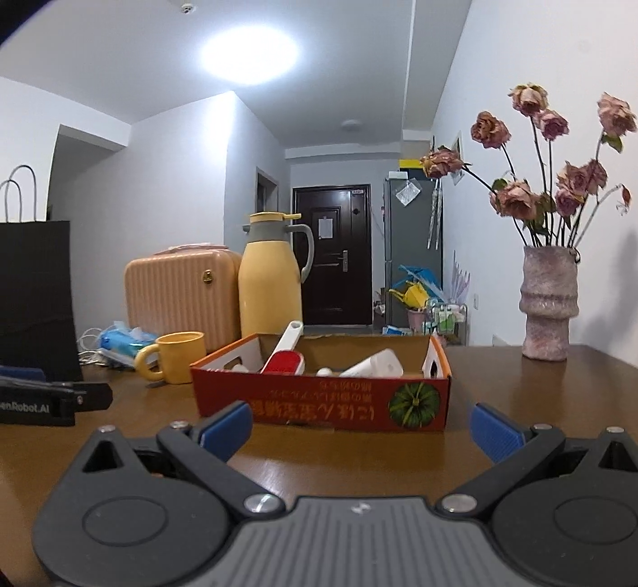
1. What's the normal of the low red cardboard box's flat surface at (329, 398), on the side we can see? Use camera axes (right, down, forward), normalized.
x=-0.24, y=0.13, z=-0.96
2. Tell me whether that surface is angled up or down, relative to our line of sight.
Down
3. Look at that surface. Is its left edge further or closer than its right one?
Further
